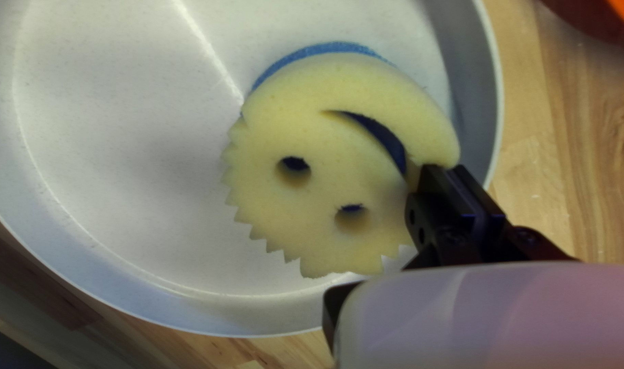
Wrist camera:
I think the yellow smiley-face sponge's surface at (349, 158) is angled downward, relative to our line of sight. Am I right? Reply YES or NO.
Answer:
YES
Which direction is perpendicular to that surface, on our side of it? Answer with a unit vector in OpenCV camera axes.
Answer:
[-0.13, 0.50, -0.85]
